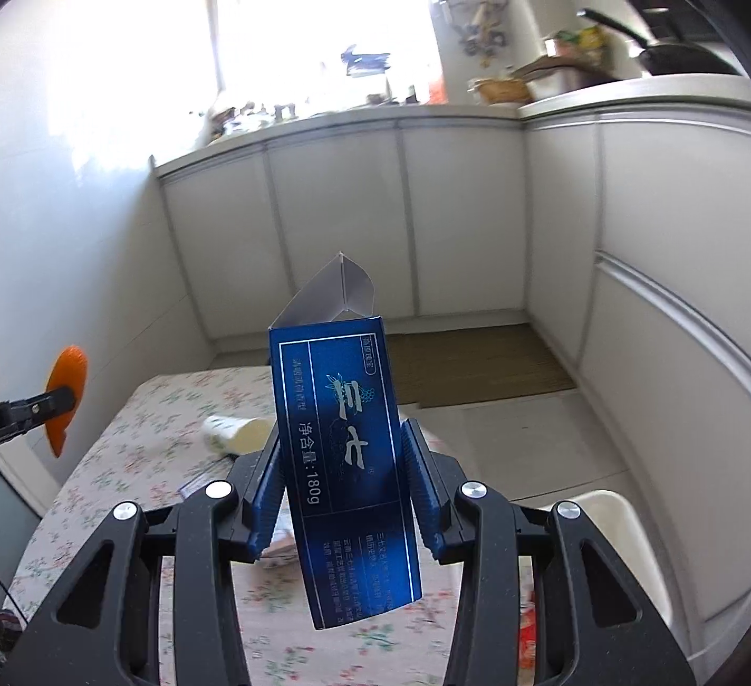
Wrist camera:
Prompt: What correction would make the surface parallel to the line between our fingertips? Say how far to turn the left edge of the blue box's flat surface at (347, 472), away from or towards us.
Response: Turn it 8° away from us.

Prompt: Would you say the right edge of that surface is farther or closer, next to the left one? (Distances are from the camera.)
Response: Farther.

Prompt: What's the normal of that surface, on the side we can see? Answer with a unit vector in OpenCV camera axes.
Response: [0.22, -0.35, -0.91]

